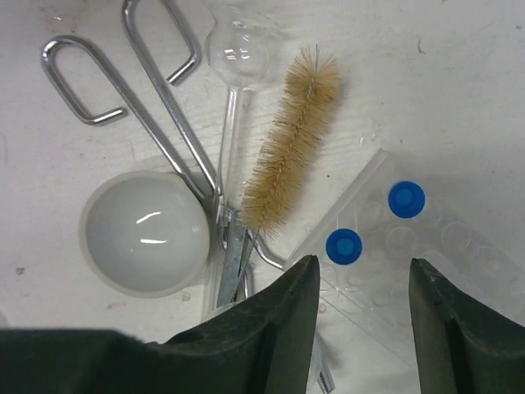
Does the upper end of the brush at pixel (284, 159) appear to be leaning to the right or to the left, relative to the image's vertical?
right
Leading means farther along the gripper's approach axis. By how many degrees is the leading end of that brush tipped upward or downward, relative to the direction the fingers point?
up by 40°
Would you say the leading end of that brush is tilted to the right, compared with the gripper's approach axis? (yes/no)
yes
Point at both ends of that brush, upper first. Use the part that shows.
(326, 51) and (245, 264)
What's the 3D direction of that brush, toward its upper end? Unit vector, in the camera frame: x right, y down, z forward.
(0.35, -0.94, -0.04)
